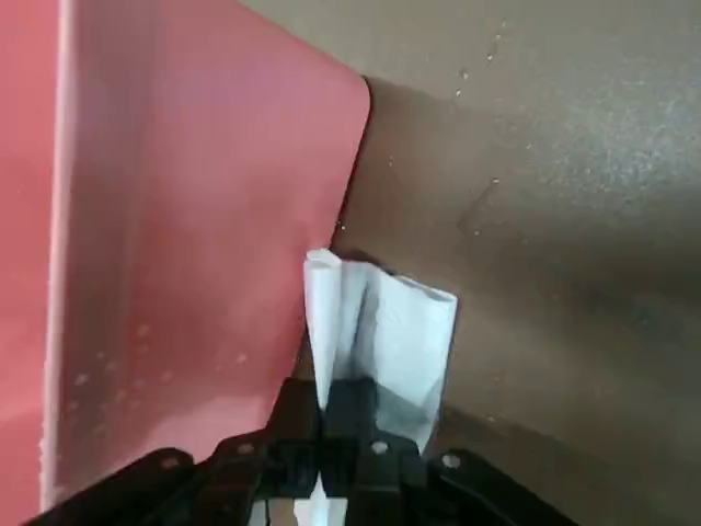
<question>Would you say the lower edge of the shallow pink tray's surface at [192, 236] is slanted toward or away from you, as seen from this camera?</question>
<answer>Away</answer>
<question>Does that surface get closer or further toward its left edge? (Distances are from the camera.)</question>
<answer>Closer</answer>
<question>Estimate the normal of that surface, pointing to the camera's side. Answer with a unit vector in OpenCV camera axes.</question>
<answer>[0.79, 0.41, -0.45]</answer>
